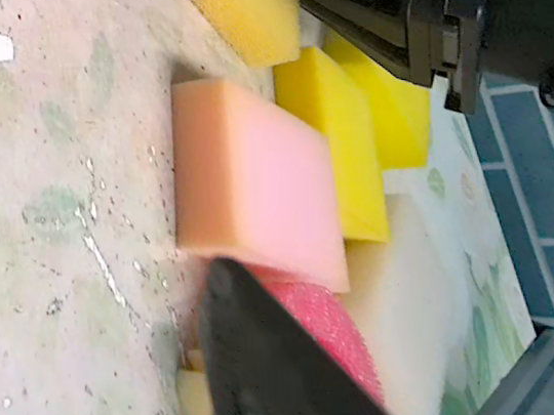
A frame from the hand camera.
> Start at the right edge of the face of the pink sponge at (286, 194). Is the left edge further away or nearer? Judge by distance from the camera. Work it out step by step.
Normal (right, down, forward): x=0.88, y=-0.08, z=-0.46
Result: Nearer.
